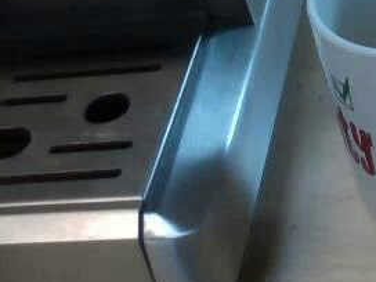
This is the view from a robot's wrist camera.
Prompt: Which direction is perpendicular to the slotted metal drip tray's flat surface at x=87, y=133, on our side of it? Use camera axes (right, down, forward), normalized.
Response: x=-0.32, y=-0.75, z=-0.58

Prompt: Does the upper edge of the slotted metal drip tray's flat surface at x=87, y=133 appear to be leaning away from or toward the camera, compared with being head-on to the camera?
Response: Away from the camera.

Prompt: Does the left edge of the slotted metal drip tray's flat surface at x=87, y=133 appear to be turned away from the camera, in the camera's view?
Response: Yes.

